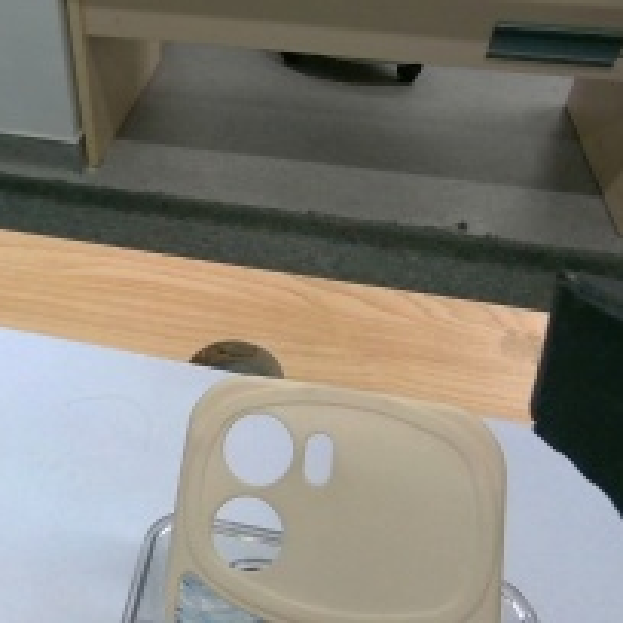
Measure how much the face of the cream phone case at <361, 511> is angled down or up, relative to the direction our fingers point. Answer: Up by 35 degrees
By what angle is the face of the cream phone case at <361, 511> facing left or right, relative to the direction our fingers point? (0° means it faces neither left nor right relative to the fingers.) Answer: Left by 11 degrees
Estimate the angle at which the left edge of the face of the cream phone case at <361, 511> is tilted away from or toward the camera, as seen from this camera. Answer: Toward the camera by 7 degrees
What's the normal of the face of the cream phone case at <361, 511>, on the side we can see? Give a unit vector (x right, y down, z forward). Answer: (0.05, -0.21, -0.98)
